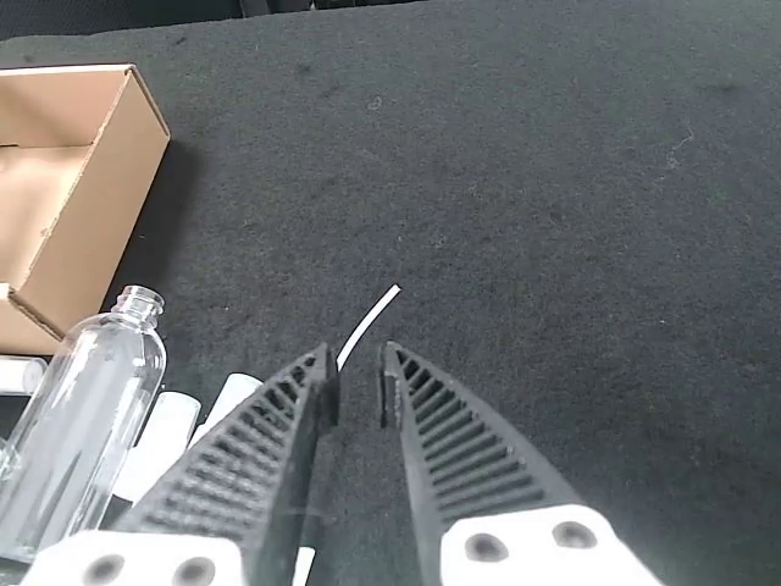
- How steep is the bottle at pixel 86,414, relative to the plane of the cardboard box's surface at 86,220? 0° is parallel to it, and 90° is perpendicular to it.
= 2 degrees.
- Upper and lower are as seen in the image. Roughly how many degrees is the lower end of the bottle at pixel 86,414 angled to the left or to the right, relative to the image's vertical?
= Left by 22 degrees.
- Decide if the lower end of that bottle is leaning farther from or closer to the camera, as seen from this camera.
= Closer.
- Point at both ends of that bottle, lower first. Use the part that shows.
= 28,562 and 138,286
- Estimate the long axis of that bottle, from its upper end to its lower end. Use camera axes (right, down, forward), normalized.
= (-0.12, 0.86, -0.49)
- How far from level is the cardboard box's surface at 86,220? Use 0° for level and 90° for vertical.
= 89 degrees.
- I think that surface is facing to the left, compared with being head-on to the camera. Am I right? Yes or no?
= No.
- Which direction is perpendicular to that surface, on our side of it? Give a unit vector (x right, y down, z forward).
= (0.99, 0.02, -0.14)
